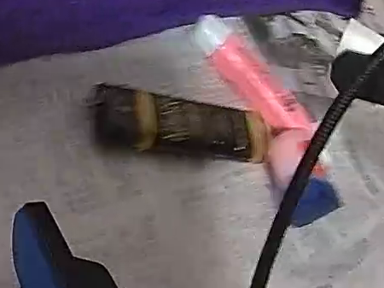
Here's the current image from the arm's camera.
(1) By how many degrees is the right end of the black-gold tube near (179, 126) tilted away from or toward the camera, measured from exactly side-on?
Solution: 35° away from the camera
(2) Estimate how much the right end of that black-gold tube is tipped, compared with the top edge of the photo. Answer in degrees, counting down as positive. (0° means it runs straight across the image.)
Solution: 9
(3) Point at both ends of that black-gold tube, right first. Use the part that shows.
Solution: (269, 141) and (89, 111)
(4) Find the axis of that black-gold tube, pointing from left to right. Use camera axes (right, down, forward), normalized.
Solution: [0.80, 0.12, 0.58]
